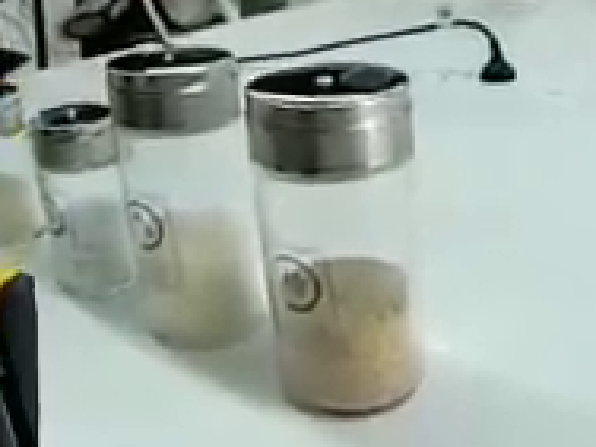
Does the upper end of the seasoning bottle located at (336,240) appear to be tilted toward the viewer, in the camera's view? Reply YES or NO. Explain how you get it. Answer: Ends: upper (330,65); lower (347,413)
Axis, lower to upper (right, down, forward): [-0.05, -0.88, -0.46]
Result: YES
